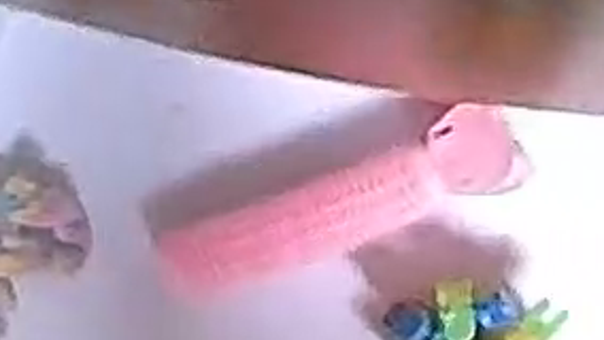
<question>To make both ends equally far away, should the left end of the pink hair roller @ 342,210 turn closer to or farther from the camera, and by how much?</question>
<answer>Turn it 13° closer to the camera.</answer>
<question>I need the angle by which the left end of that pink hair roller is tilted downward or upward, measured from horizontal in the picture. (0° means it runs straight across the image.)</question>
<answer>22° downward.</answer>
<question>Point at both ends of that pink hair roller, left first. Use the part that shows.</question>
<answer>167,275 and 513,134</answer>
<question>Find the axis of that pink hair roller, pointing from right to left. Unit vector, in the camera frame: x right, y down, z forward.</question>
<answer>x=-0.88, y=0.41, z=0.24</answer>
